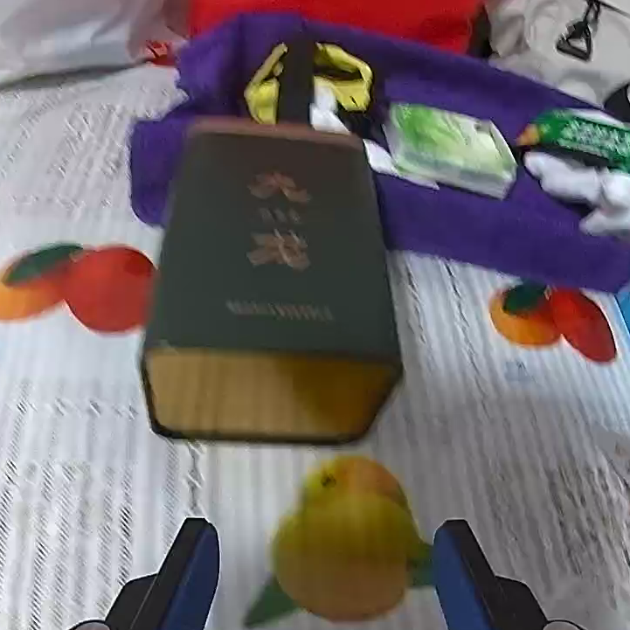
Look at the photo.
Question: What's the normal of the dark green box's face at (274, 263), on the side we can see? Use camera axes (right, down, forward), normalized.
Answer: x=0.18, y=-0.60, z=-0.78

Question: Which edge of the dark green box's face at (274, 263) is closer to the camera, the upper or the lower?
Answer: lower

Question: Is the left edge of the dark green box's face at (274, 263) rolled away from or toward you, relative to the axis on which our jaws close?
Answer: toward

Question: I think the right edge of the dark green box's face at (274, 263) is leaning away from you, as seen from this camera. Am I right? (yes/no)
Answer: yes

